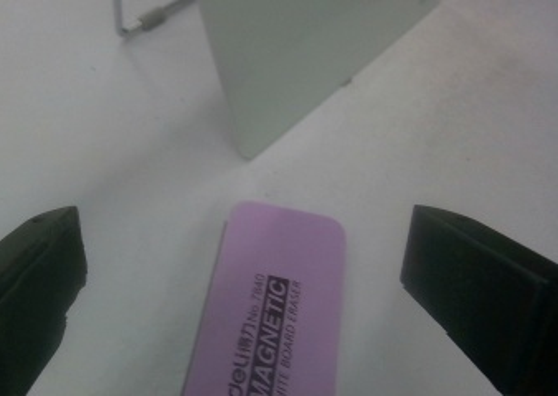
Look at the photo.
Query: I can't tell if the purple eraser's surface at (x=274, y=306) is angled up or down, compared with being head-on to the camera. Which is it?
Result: Up.
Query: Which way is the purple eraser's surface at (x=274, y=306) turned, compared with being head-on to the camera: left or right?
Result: Right.
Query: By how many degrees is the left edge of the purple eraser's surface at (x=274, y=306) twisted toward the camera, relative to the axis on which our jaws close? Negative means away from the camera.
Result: -1
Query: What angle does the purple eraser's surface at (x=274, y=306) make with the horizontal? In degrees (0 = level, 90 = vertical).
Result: 1 degree.
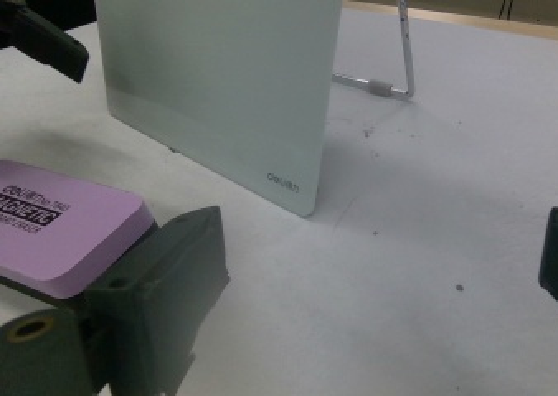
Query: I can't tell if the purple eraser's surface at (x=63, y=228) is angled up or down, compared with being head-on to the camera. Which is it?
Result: Up.
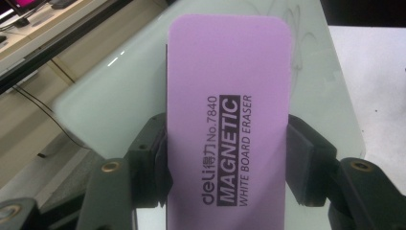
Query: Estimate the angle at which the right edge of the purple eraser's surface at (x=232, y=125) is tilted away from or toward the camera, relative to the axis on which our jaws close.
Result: 2 degrees away.
